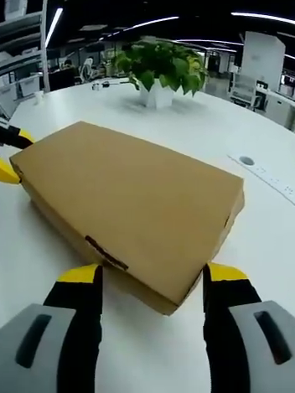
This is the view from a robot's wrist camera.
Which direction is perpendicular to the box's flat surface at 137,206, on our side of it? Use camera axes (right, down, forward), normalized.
x=0.00, y=-0.72, z=-0.70
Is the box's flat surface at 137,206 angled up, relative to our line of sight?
yes
